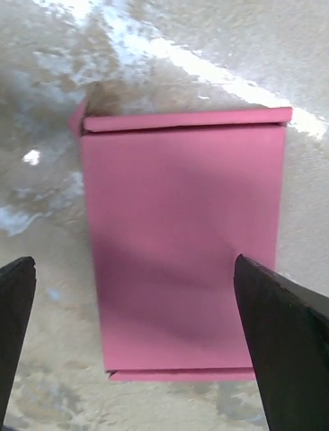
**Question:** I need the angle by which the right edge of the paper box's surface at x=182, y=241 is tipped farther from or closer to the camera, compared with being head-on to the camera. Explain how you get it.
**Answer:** Normal (right, down, forward): (0.04, 0.32, -0.95)
Result: 5 degrees farther

